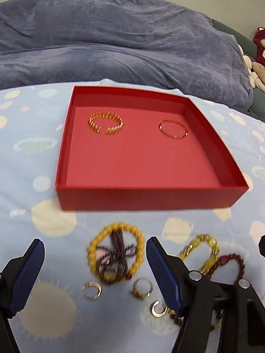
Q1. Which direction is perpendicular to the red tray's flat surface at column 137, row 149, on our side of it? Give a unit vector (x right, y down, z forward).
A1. [0.20, -0.62, -0.76]

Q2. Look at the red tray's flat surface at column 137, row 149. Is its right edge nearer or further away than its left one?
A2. further away

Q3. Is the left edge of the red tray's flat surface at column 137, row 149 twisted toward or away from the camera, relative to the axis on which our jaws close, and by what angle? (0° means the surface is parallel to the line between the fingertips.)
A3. 1 degree toward

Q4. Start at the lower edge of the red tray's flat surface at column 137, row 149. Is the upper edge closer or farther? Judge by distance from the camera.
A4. farther

